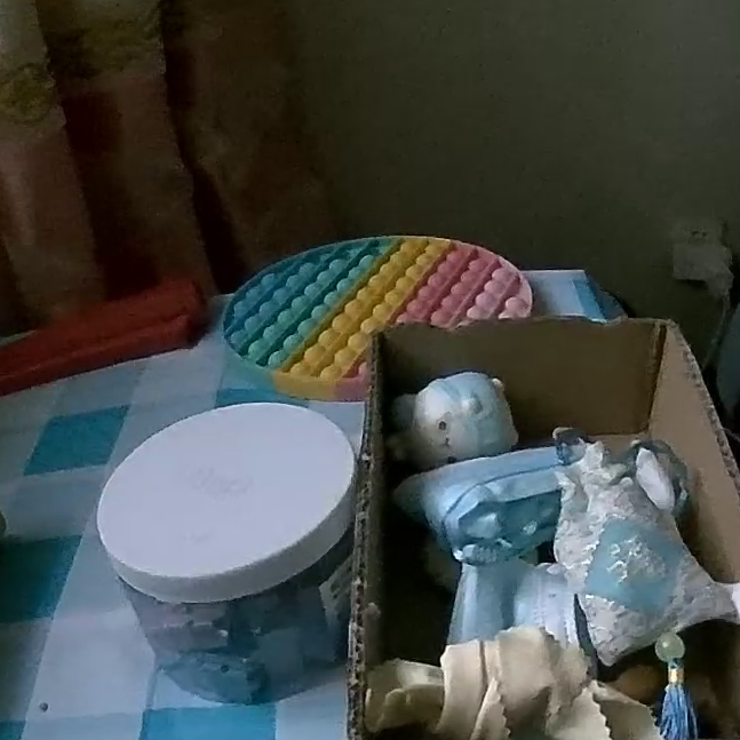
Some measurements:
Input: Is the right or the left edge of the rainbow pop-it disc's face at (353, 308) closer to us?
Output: right
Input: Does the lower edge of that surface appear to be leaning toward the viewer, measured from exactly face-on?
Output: yes
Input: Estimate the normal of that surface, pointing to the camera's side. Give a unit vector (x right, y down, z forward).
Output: (-0.09, -0.84, -0.53)
